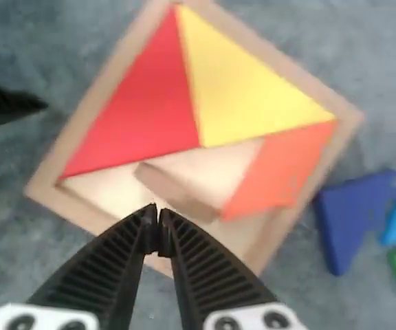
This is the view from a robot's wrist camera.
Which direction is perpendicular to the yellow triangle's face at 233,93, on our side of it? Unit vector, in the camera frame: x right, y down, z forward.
(0.17, 0.06, -0.98)
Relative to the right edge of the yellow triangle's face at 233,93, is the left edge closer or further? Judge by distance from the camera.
Closer.
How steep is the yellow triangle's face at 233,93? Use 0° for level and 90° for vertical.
1 degree.
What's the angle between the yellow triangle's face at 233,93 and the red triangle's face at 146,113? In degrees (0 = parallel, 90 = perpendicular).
1 degree.
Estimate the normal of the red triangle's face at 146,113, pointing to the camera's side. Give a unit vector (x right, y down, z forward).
(0.15, 0.06, -0.99)
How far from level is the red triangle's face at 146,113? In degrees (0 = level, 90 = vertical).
2 degrees.
